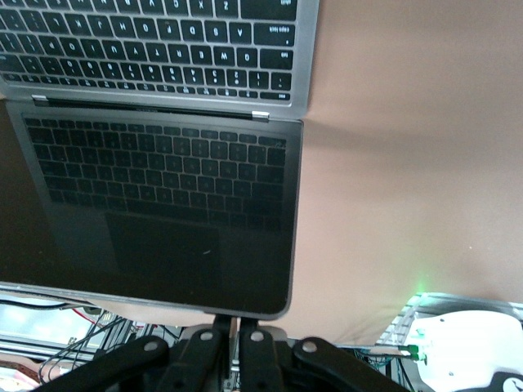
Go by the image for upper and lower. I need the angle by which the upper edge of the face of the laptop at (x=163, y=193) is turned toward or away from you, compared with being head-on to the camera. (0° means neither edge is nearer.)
Away by 45 degrees.

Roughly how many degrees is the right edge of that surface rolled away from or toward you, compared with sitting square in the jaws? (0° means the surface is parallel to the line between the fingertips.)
Away by 1 degree.

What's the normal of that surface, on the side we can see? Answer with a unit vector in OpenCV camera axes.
[0.01, -0.69, -0.72]

